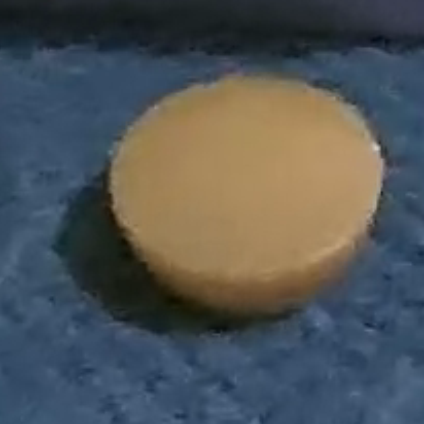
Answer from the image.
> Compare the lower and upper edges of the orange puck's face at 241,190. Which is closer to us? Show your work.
Normal (right, down, forward): (-0.07, -0.63, -0.78)
Result: Lower.
